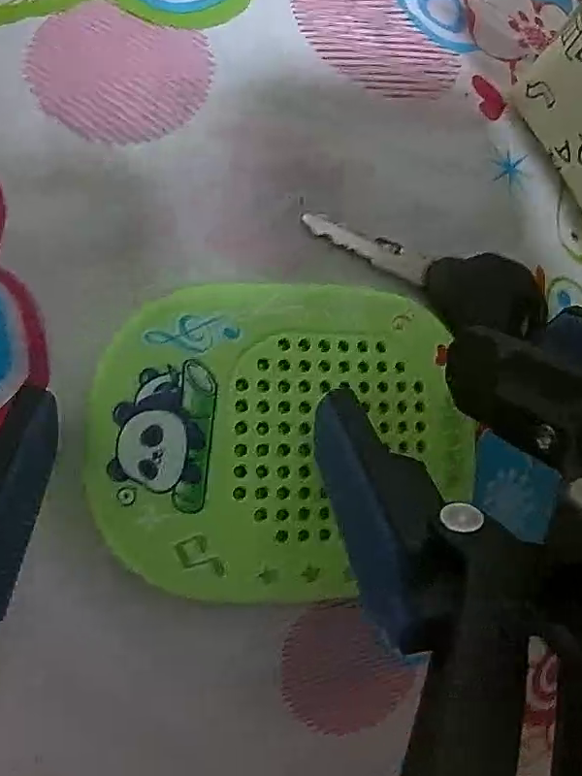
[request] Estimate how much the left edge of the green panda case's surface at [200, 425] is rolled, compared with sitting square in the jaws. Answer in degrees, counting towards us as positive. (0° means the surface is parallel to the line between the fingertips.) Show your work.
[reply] Normal (right, down, forward): x=0.25, y=-0.17, z=-0.95
Line between the fingertips: x=0.98, y=-0.02, z=0.20
Result: 3
